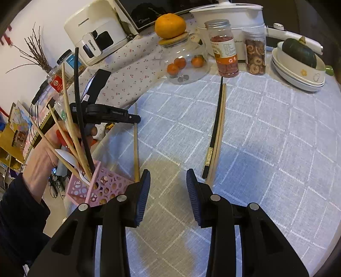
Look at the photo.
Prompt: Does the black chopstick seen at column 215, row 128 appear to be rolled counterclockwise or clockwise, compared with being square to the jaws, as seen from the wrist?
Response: Clockwise

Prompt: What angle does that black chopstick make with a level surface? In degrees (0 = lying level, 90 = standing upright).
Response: 0 deg

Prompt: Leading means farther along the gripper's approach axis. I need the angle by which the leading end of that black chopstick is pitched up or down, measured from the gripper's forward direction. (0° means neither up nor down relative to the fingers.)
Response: 52 deg up

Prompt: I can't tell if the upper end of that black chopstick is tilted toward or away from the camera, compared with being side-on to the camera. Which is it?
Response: Away

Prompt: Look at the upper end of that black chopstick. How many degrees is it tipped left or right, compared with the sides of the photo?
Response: 11 deg right

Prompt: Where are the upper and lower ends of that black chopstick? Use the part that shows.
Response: column 222, row 76 and column 203, row 178

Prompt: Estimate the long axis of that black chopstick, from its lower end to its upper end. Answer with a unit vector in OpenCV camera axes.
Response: x=0.33, y=-0.85, z=0.40

